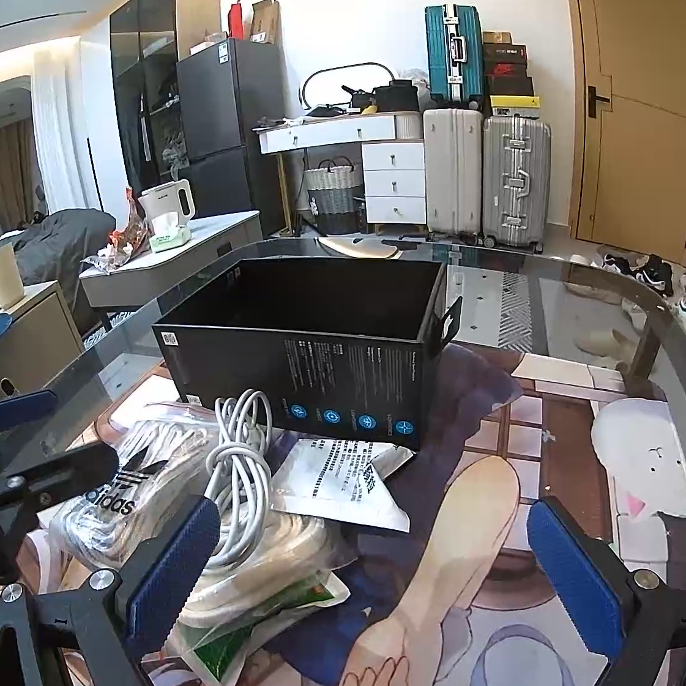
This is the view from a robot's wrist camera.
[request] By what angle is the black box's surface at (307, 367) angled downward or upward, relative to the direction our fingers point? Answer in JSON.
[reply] {"direction": "down", "degrees": 24}
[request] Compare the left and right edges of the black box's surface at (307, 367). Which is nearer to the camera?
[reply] right
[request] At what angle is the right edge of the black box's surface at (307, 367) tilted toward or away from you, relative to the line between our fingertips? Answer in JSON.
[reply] {"direction": "toward", "degrees": 15}
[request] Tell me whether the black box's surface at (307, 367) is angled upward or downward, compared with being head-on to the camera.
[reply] down
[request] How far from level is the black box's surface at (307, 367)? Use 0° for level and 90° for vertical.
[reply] 90 deg
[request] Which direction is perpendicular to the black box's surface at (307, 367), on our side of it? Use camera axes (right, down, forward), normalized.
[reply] x=-0.32, y=0.50, z=-0.81
